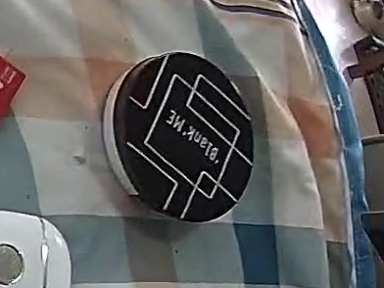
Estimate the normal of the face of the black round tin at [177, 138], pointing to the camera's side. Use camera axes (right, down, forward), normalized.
x=0.52, y=-0.03, z=-0.85

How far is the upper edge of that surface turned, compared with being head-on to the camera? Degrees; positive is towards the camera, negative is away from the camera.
-2

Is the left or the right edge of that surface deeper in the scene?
the right edge

